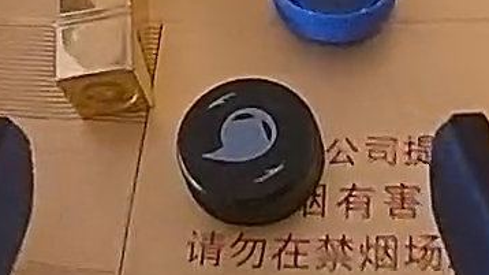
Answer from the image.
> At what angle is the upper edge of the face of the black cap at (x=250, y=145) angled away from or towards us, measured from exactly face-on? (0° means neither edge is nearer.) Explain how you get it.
Normal (right, down, forward): (-0.16, -0.37, -0.92)
Result: 21° away from us.
